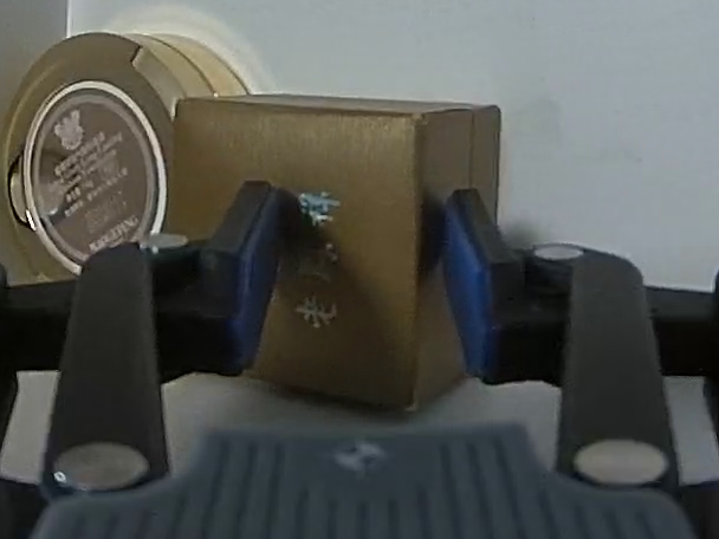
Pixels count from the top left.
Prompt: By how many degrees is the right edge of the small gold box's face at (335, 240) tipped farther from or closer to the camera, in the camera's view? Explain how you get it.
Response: Normal (right, down, forward): x=-0.46, y=0.16, z=-0.87
Result: Closer by 29 degrees

